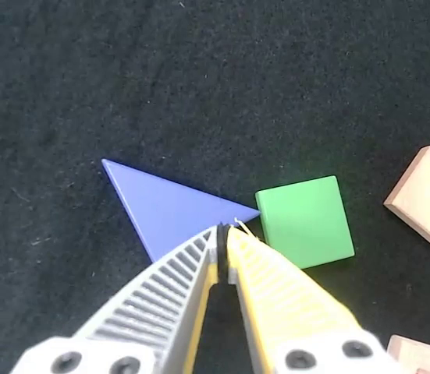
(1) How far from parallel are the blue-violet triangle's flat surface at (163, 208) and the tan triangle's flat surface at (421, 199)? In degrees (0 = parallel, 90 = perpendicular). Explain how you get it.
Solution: Normal (right, down, forward): [0.07, -0.13, -0.99]
Other normal: [0.11, -0.08, -0.99]
Result: 3 degrees.
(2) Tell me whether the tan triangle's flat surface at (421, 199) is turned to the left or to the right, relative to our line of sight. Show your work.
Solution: Normal (right, down, forward): [0.11, -0.08, -0.99]
Result: To the right.
